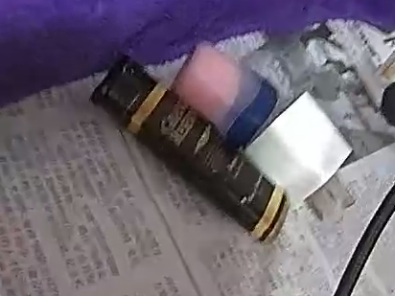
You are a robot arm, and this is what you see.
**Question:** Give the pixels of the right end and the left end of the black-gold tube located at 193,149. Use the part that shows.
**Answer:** 276,229 and 107,73

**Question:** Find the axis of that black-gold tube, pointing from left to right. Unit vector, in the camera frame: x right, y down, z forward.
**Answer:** (0.74, 0.66, 0.14)

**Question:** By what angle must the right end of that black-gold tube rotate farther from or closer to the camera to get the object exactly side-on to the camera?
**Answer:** turn it closer to the camera by 8 degrees

